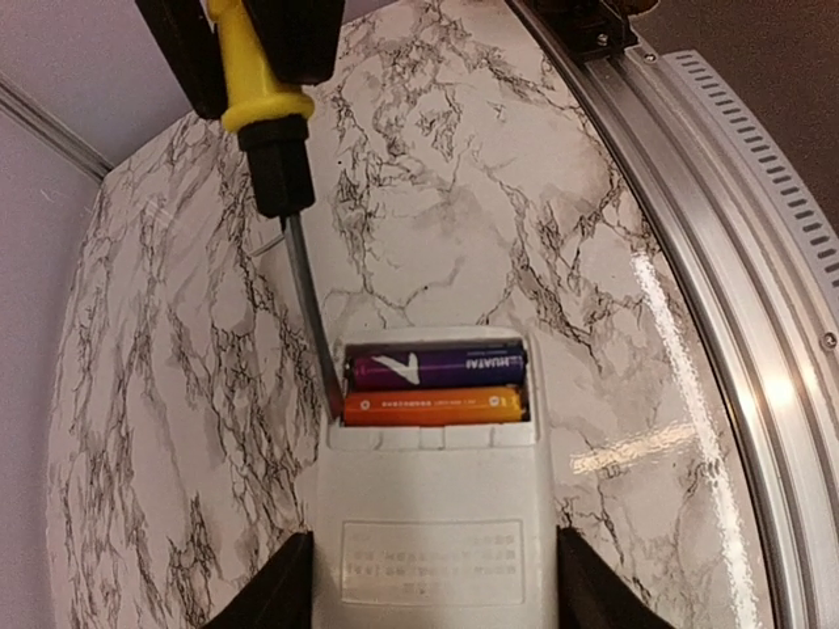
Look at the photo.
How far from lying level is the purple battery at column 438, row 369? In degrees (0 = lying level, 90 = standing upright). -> 14°.
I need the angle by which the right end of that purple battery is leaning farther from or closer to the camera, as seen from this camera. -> 4° closer to the camera.
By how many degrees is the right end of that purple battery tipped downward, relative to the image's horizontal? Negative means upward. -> -3
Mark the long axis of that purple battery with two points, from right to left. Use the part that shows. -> column 525, row 363 and column 351, row 374
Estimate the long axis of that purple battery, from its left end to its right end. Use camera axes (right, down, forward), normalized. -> [0.99, -0.07, -0.10]
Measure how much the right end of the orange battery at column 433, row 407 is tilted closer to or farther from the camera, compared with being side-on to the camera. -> 6° closer to the camera.
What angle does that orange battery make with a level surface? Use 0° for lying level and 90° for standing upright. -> 13°.
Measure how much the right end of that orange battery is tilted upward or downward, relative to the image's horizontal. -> 1° upward.
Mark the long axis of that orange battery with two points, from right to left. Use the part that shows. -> column 522, row 404 and column 343, row 408
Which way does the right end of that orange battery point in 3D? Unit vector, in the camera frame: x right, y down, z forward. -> [0.99, -0.04, -0.13]
